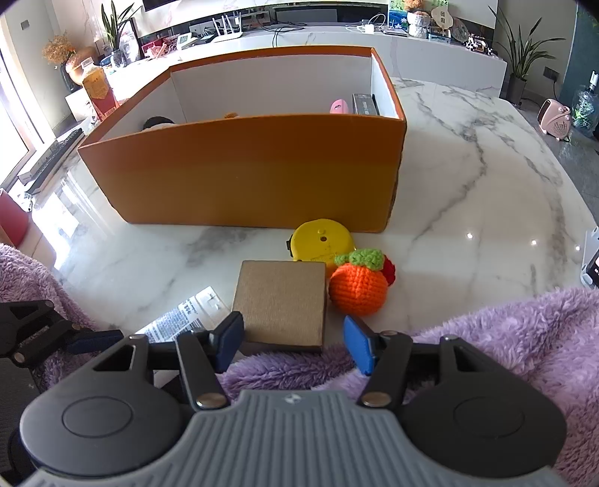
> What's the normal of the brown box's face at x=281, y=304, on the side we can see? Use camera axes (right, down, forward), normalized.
(-0.09, -0.60, -0.80)
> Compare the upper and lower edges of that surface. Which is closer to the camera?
the lower edge
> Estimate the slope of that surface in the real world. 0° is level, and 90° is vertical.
1 degree
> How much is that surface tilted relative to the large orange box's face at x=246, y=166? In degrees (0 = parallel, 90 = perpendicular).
90 degrees
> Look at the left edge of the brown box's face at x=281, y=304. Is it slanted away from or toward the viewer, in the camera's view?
away from the viewer
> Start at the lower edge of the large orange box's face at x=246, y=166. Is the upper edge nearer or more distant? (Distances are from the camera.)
nearer
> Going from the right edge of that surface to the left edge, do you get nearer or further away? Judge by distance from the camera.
further away
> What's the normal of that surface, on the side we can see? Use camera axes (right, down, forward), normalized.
(-0.13, 0.79, -0.59)
